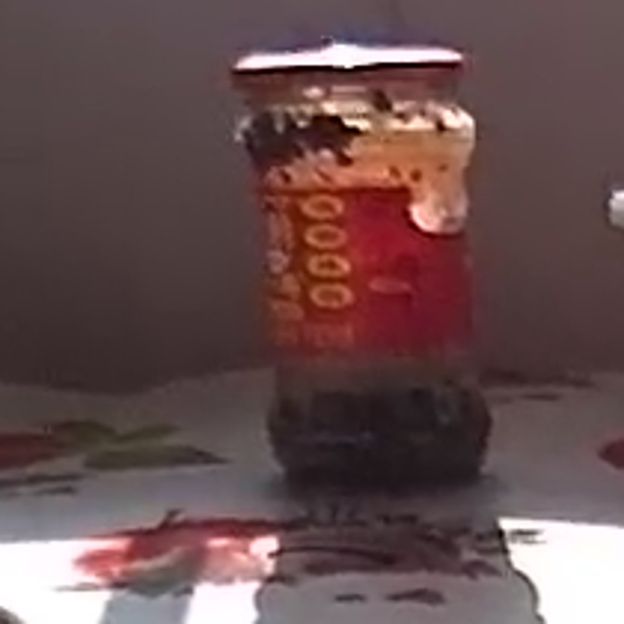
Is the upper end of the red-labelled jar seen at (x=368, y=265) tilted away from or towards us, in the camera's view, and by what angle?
8° towards.
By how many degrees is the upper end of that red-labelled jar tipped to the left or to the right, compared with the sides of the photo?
5° left.
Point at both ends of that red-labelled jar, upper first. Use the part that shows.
(x=345, y=45) and (x=388, y=489)
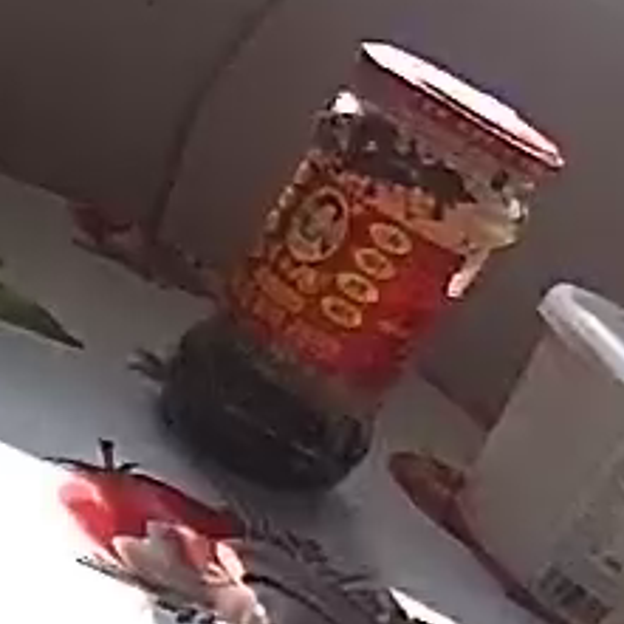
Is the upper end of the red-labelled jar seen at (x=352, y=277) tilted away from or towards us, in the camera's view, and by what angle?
12° towards.
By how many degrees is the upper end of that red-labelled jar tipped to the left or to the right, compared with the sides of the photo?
32° right.
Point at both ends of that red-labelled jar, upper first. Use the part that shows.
(x=471, y=86) and (x=233, y=472)
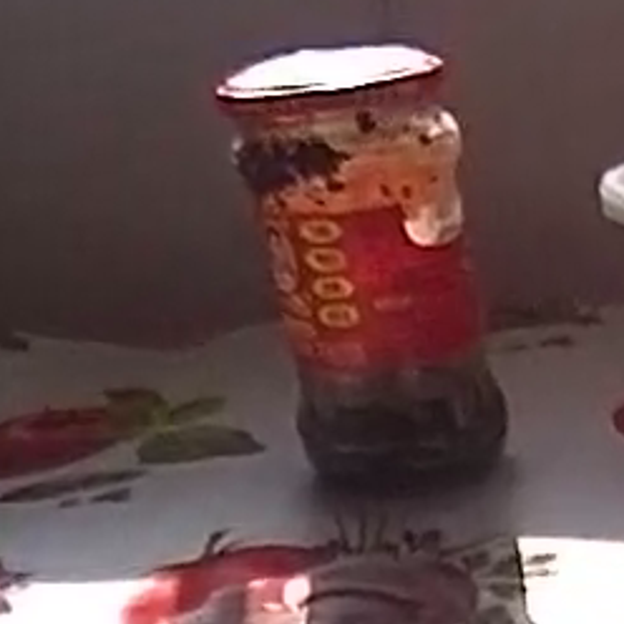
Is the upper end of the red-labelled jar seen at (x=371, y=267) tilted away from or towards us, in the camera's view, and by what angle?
14° towards.
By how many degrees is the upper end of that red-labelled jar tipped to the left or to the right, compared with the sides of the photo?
10° left.
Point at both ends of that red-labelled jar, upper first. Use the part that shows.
(x=328, y=47) and (x=407, y=490)
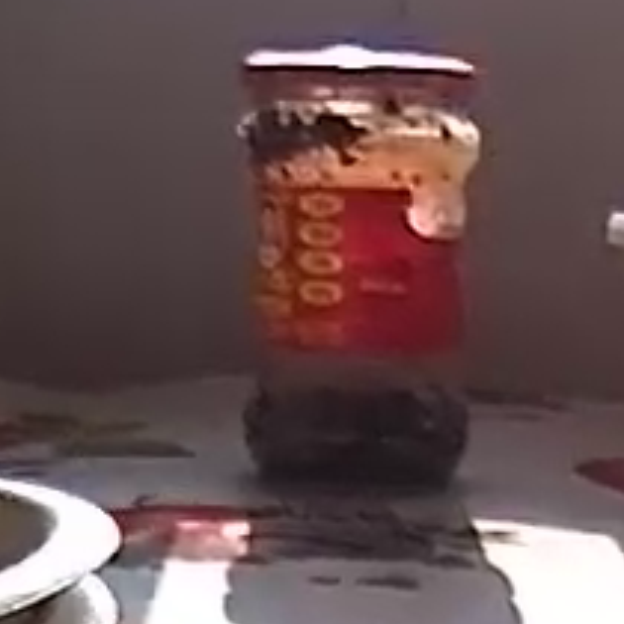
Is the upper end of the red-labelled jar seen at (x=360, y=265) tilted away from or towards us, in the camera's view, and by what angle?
6° towards.
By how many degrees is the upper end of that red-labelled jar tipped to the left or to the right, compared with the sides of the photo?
2° right.
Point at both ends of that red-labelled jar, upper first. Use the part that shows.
(x=369, y=46) and (x=350, y=487)
